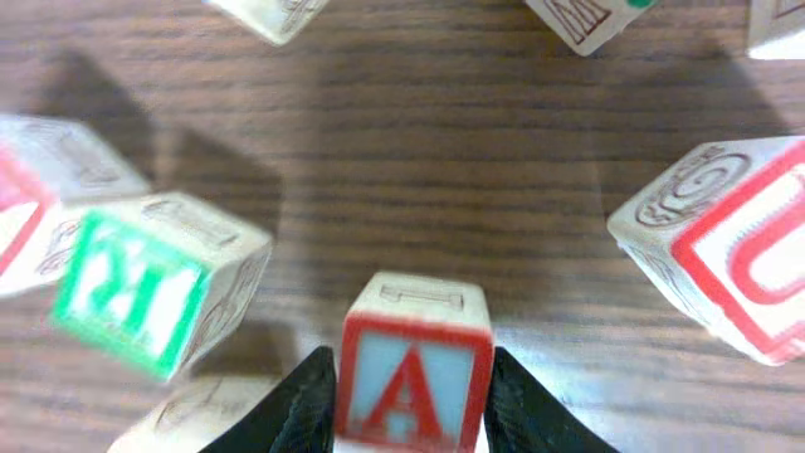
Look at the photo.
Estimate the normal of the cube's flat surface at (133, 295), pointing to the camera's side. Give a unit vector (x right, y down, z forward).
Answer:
[-0.10, 0.13, -0.99]
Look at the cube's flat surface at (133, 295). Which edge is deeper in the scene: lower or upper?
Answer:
the lower edge
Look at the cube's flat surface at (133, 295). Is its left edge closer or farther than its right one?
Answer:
farther
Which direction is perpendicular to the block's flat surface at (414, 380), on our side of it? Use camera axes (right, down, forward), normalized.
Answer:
[-0.08, 0.03, -1.00]
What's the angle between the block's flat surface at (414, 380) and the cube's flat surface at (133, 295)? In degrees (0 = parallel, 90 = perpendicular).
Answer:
6°
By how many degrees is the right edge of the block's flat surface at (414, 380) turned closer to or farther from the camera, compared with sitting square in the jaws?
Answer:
closer to the camera by 4°
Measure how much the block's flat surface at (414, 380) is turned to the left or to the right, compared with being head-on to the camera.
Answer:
to the left by 3°
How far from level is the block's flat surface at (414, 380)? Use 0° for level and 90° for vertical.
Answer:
7°
